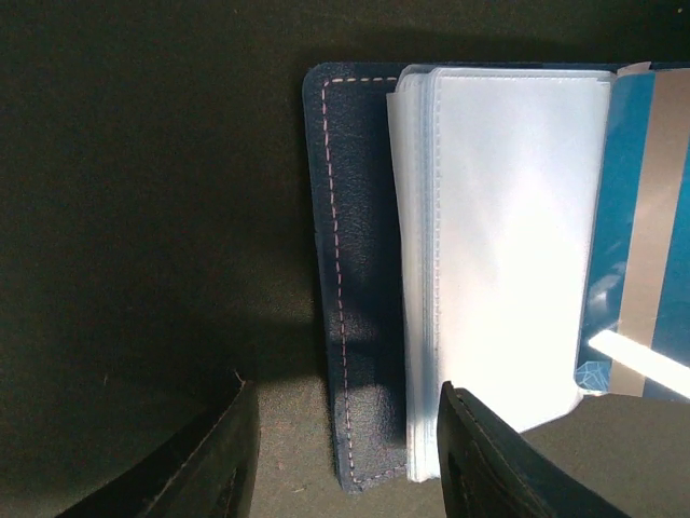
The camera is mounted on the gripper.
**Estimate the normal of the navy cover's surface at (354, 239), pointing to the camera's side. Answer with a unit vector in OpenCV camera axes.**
[0.34, 0.23, -0.91]

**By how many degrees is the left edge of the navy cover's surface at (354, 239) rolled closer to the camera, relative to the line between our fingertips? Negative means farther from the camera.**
21

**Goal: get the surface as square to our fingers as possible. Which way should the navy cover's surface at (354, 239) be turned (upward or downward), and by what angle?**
Turn it 11 degrees down

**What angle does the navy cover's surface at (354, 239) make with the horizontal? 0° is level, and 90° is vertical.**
2 degrees

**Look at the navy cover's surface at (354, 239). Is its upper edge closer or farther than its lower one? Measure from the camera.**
Closer

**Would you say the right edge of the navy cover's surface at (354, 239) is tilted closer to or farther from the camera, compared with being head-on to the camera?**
Farther

